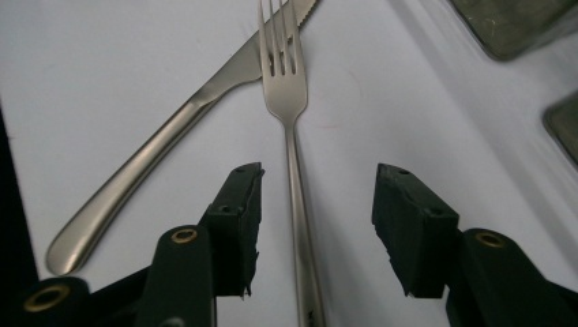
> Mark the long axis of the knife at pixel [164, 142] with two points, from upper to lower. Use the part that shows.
[263, 40] and [41, 267]
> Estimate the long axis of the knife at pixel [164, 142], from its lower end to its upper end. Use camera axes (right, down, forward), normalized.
x=0.64, y=-0.74, z=0.19
